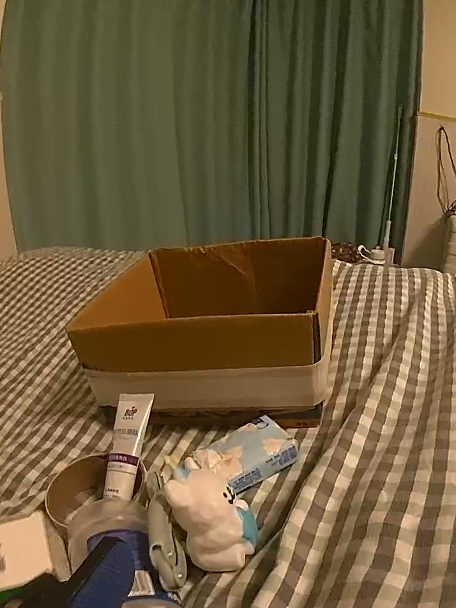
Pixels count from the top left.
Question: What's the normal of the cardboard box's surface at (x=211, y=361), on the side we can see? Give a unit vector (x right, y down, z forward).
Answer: x=-0.24, y=0.43, z=-0.87

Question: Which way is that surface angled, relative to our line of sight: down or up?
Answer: down

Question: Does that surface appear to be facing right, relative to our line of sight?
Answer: no

